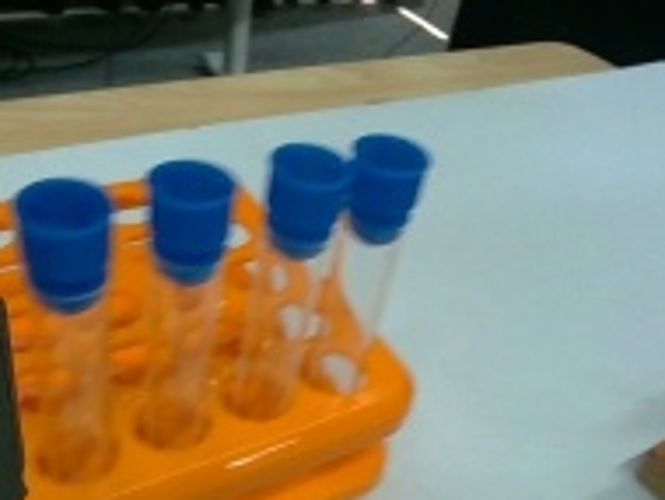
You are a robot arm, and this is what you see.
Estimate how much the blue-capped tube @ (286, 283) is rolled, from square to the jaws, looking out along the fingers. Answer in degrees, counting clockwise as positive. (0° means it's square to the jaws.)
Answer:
12
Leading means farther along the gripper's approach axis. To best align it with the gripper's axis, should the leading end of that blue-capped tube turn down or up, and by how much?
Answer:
turn it up by 62 degrees
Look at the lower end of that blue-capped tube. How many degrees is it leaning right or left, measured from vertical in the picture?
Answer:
left by 12 degrees
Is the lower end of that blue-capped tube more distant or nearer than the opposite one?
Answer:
more distant
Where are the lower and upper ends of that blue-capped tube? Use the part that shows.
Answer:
(257, 420) and (315, 146)
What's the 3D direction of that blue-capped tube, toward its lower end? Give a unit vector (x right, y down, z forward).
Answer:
(-0.19, 0.74, 0.65)
